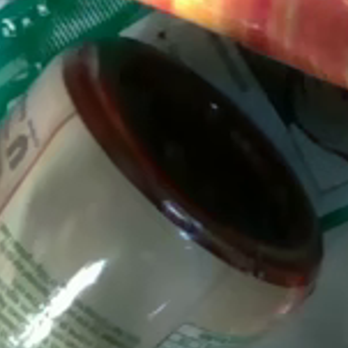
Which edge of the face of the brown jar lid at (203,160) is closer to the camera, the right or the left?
the left edge

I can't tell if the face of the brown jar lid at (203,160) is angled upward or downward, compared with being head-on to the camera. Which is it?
upward

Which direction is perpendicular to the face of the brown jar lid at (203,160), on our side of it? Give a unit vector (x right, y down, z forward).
(0.63, -0.62, -0.47)

